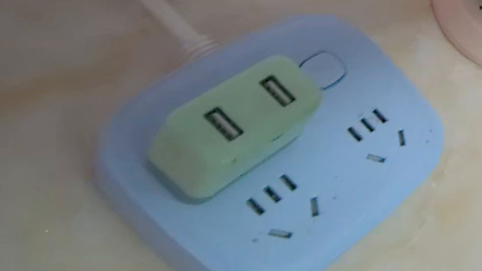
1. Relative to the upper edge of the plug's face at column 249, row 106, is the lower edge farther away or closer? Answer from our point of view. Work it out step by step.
Normal (right, down, forward): x=0.12, y=-0.30, z=-0.95
Result: Closer
